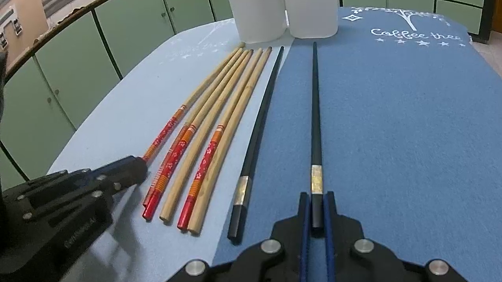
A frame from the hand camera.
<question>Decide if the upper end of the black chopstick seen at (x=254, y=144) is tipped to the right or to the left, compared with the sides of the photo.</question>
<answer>To the right.</answer>
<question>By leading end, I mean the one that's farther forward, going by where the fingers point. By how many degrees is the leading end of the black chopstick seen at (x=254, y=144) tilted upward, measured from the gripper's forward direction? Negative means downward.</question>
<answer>29</answer>
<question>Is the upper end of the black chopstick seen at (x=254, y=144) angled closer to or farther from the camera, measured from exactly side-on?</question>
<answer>Farther from the camera.</answer>
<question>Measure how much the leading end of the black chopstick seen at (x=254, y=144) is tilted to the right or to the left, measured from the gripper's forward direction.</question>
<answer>0 degrees.</answer>
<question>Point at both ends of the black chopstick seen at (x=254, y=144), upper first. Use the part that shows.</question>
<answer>(x=283, y=46) and (x=233, y=243)</answer>
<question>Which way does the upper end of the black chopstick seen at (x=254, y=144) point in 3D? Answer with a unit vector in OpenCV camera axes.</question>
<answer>[0.19, -0.70, 0.69]</answer>
